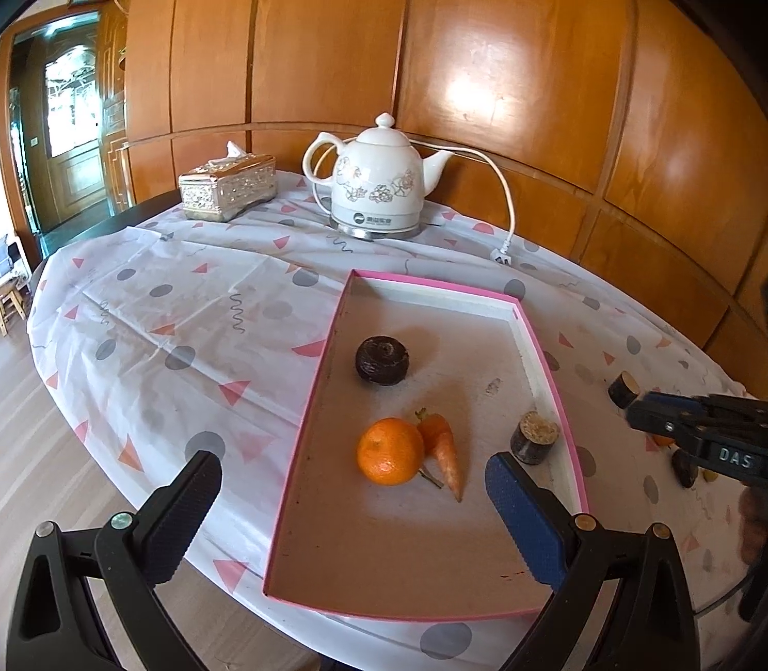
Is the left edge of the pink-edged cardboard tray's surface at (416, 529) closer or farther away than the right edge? closer
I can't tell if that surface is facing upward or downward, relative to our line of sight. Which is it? upward
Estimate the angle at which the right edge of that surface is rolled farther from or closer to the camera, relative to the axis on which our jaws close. farther from the camera by 3°
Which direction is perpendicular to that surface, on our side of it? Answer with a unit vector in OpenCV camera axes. (0.14, -0.76, -0.64)
